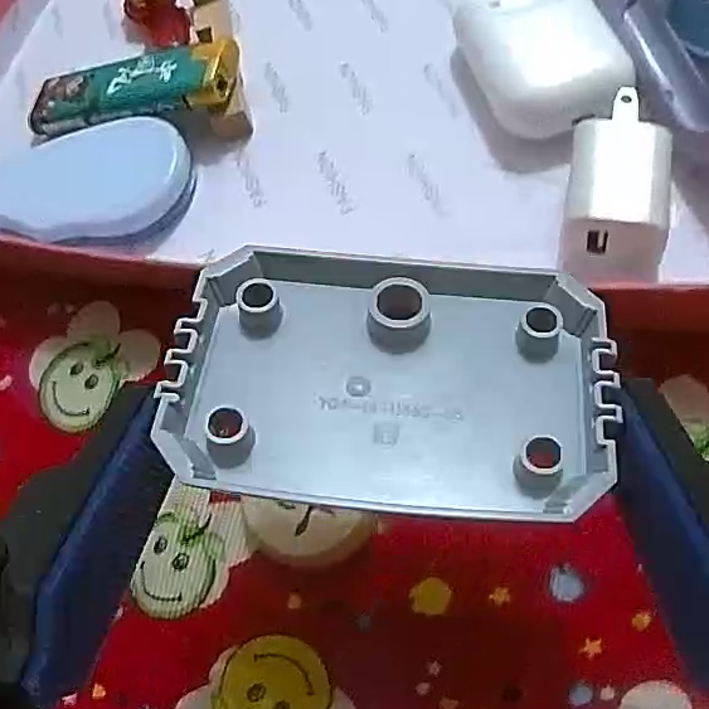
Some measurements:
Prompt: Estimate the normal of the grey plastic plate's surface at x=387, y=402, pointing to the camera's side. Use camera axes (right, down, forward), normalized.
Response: (-0.02, -0.48, -0.87)

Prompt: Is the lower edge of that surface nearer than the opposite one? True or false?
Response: true

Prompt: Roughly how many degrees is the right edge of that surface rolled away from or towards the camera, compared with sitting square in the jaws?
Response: 1° away from the camera

